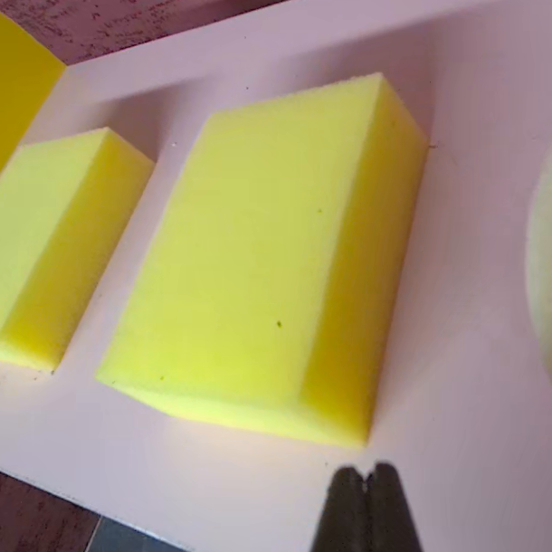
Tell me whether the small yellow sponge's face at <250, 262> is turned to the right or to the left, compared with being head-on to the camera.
to the left
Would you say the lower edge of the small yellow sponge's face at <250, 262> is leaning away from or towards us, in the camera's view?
towards us
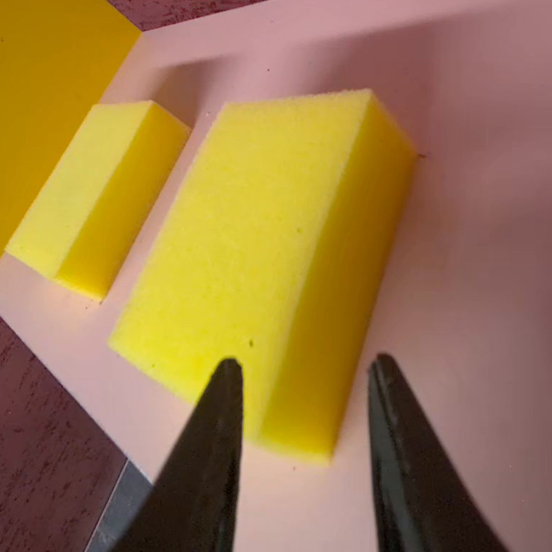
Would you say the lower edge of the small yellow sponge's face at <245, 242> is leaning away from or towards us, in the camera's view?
towards us
